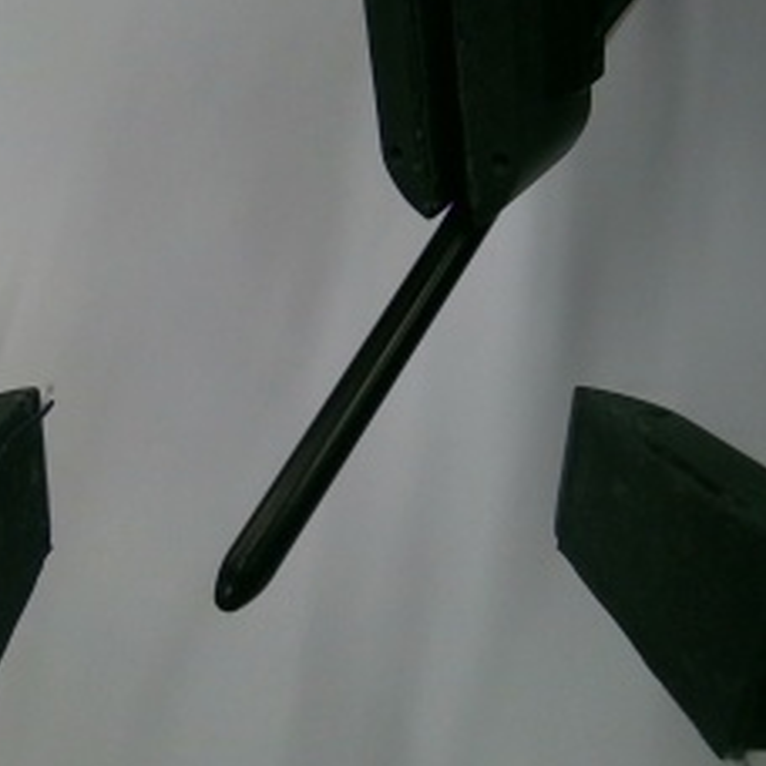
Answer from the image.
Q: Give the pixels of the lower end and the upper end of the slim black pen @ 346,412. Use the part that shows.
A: 223,609 and 472,208
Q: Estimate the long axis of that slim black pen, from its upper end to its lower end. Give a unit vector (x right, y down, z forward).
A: [-0.48, 0.80, -0.35]
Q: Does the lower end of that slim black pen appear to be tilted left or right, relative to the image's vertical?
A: Left.
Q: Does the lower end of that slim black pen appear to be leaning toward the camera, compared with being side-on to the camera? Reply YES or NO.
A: YES
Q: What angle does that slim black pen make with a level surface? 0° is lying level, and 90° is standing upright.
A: 9°.
